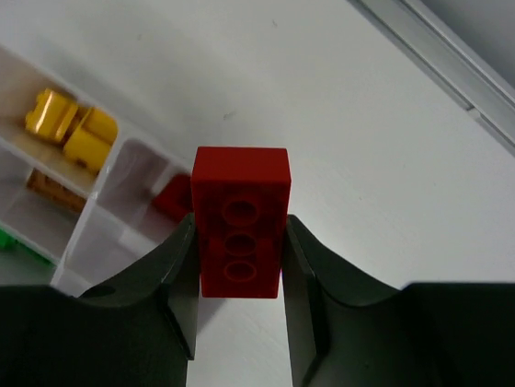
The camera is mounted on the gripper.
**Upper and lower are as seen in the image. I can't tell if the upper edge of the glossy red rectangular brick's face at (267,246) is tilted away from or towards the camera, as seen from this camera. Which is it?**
towards

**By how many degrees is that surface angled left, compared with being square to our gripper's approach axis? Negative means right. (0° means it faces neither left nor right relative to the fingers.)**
-1

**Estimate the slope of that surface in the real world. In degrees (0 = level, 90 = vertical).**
35°

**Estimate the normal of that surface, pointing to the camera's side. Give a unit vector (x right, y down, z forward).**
x=0.05, y=0.61, z=-0.79

